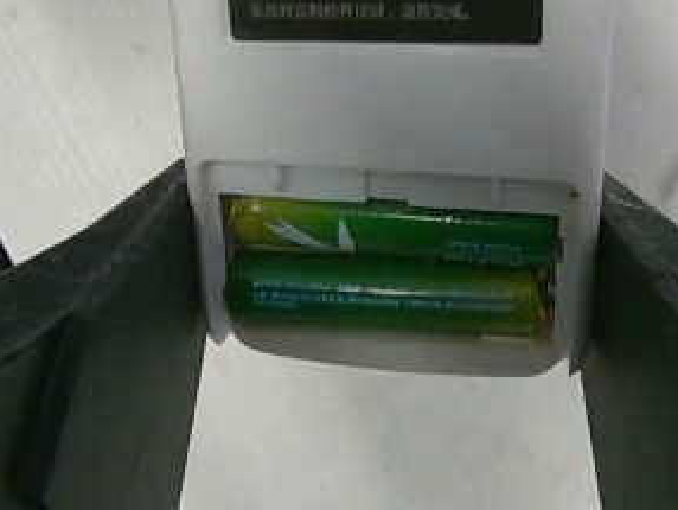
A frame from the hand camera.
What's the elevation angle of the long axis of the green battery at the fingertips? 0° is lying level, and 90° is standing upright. 0°.
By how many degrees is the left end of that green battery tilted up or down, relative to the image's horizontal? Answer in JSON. {"direction": "up", "degrees": 4}
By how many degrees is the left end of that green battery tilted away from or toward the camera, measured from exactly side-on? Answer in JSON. {"direction": "away", "degrees": 11}
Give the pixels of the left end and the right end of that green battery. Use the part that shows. x=227, y=219 and x=558, y=245
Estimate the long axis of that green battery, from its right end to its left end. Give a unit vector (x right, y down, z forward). (-0.97, -0.09, 0.24)
